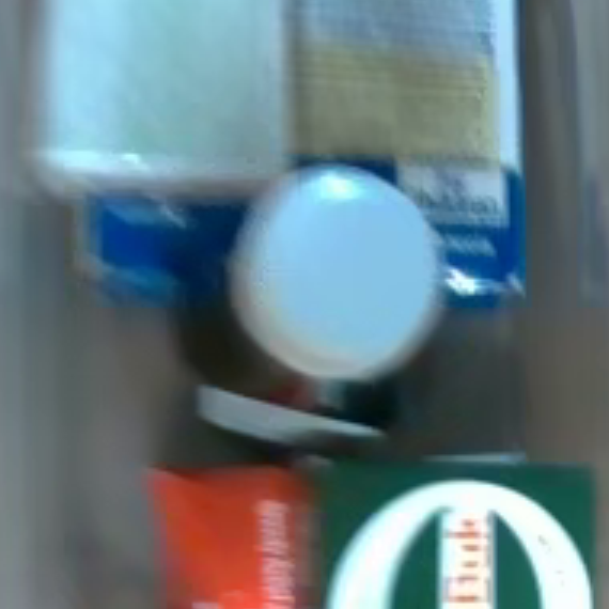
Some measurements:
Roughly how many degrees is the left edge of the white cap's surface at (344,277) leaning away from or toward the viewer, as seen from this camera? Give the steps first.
Normal (right, down, forward): x=0.08, y=-0.14, z=-0.99
Result: Toward by 7°.

